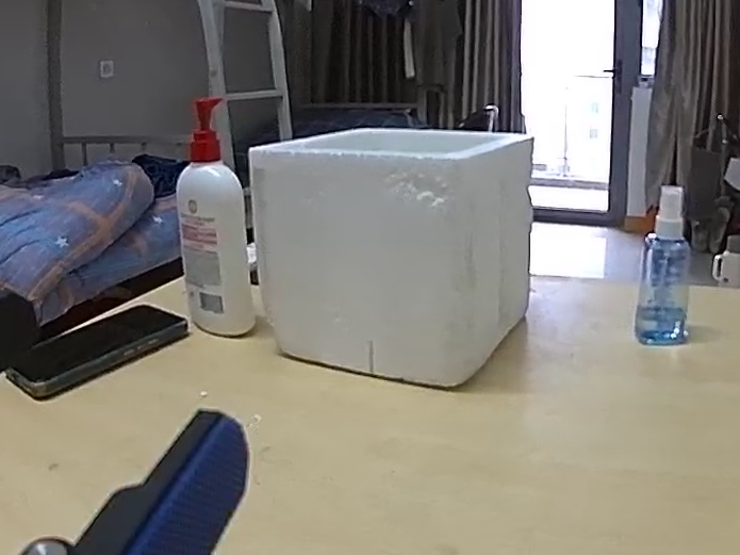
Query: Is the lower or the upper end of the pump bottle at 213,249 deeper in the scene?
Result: Lower
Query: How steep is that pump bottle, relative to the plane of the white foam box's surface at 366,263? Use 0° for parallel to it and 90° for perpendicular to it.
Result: 0 degrees
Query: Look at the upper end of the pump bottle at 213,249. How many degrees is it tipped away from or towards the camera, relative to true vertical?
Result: 1 degree away
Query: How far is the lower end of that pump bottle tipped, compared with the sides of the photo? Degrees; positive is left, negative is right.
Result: -5
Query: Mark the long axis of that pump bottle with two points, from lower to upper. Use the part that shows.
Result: 223,339 and 207,159
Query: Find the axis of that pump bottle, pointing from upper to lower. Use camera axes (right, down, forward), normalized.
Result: (0.03, 0.95, 0.30)
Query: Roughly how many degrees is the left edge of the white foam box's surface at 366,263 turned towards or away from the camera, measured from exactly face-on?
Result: 30 degrees away
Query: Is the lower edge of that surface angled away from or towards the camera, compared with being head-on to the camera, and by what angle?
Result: 18 degrees away
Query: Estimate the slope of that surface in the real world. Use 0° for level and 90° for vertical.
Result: 90 degrees
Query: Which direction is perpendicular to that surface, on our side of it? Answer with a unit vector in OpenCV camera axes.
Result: (-0.47, 0.29, -0.83)
